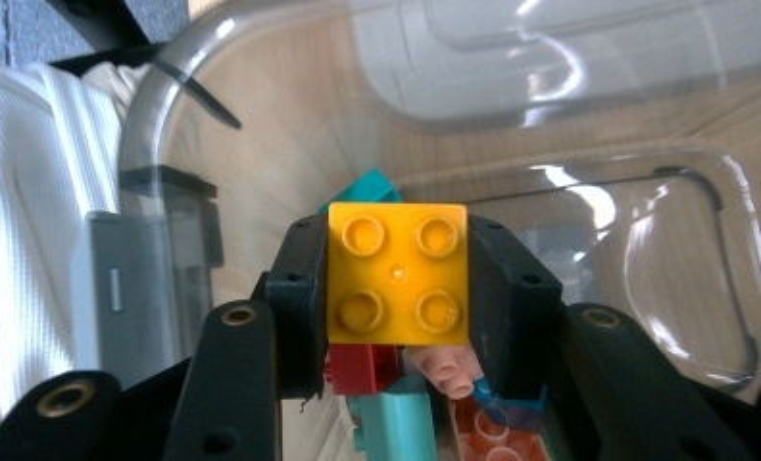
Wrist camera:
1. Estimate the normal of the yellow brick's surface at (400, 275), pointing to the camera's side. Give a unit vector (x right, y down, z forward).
[0.04, -0.06, -1.00]
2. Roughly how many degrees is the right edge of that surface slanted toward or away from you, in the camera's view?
away by 5 degrees
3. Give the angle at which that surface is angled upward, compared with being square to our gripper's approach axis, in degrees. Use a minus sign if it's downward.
21
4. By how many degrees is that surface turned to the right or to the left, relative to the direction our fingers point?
left by 2 degrees
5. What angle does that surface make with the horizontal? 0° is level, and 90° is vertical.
4 degrees
